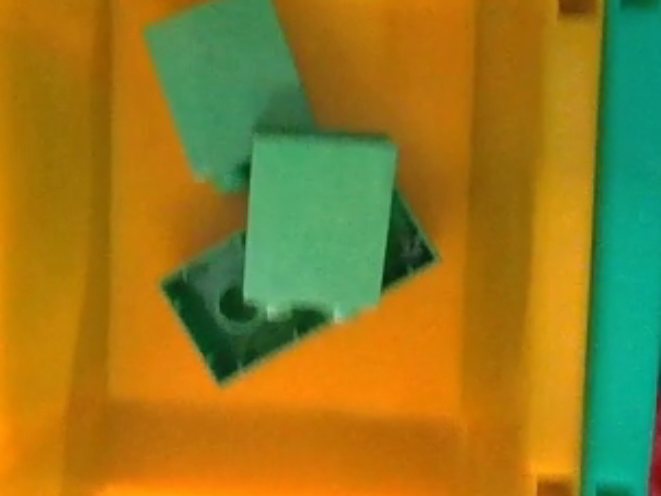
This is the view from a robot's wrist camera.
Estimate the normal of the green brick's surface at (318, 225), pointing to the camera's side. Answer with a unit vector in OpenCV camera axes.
x=0.03, y=0.13, z=-0.99
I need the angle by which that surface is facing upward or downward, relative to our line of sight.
6 degrees down
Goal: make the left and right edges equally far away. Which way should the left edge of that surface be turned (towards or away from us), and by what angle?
turn it 1 degree away from us
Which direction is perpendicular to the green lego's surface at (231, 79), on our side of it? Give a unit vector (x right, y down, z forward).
x=0.04, y=0.02, z=-1.00
